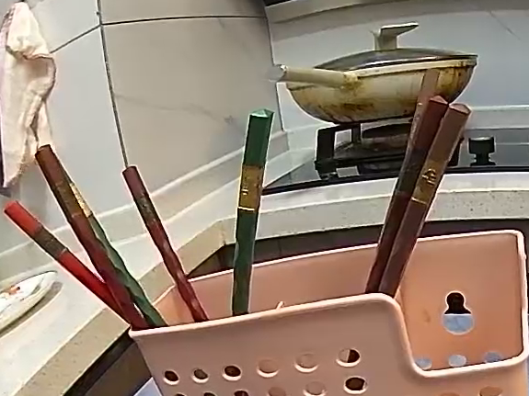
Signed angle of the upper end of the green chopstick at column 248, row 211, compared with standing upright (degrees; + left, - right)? -17
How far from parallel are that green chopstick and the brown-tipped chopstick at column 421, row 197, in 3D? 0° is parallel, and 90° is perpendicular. 7°.
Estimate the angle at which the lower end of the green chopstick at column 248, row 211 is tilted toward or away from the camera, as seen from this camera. Away from the camera by 30°.
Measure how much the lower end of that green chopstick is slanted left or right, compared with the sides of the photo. Left by 6°.
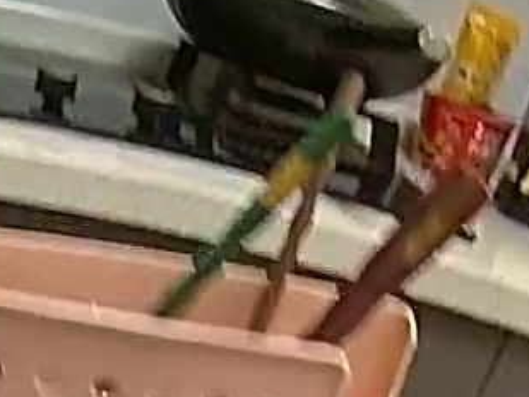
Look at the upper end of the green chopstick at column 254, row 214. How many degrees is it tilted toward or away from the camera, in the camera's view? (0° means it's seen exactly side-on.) Toward the camera by 11°.
